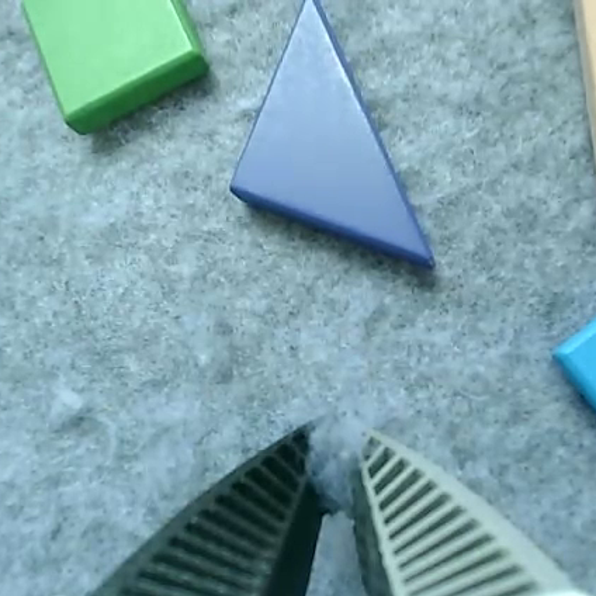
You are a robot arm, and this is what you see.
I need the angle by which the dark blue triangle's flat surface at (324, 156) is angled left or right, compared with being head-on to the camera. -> left by 13°
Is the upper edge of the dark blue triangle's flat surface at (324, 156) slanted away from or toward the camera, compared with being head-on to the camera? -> away from the camera
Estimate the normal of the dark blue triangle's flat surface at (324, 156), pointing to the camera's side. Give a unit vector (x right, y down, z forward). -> [-0.25, -0.16, -0.96]
